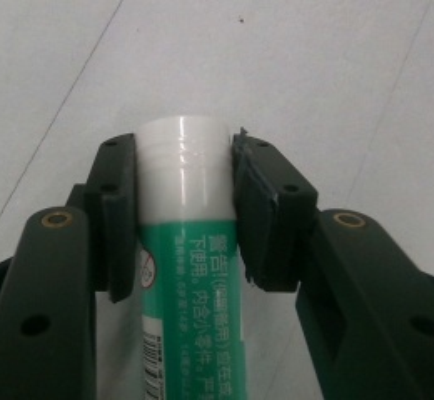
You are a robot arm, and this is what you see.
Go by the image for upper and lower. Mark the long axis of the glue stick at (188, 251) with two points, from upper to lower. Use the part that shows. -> (186, 116) and (189, 399)
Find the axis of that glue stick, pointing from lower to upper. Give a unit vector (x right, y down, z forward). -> [-0.03, -0.97, 0.22]
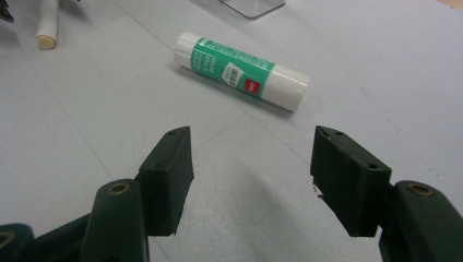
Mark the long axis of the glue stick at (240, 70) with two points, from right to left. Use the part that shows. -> (303, 95) and (176, 45)
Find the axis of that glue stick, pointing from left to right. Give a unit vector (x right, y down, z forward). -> [0.90, 0.40, -0.19]
